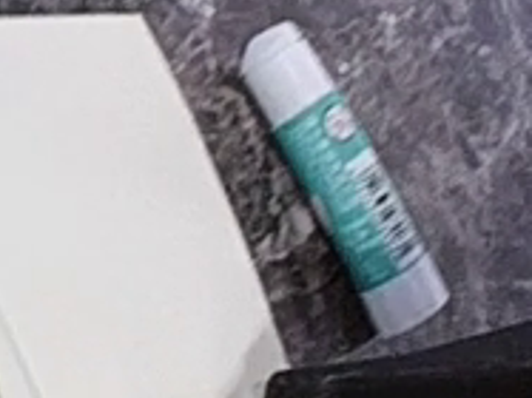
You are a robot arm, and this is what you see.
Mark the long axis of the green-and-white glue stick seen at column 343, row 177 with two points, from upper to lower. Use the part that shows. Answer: column 260, row 35 and column 416, row 325
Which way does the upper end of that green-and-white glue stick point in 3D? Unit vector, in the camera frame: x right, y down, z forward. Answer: x=-0.50, y=-0.86, z=-0.04
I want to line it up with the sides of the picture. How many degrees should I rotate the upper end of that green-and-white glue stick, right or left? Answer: Turn it 28 deg right
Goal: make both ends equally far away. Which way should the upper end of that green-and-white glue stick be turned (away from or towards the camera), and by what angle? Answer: Turn it 4 deg away from the camera
